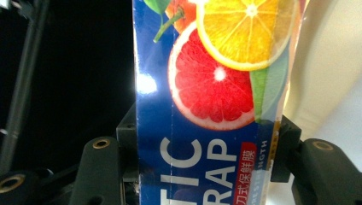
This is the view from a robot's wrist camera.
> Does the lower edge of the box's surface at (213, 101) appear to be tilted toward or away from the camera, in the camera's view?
away from the camera
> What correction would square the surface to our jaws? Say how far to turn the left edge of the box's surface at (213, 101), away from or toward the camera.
turn it 5° toward the camera
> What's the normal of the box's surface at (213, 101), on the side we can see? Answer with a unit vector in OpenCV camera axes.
x=-0.08, y=0.27, z=-0.96
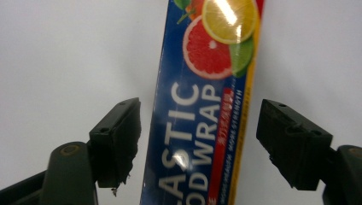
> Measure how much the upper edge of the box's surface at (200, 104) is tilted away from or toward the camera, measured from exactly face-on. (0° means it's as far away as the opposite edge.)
2° toward the camera
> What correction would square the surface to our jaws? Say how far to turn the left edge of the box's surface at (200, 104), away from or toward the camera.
turn it 3° toward the camera
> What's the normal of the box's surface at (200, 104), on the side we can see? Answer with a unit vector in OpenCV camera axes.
x=-0.04, y=0.02, z=-1.00
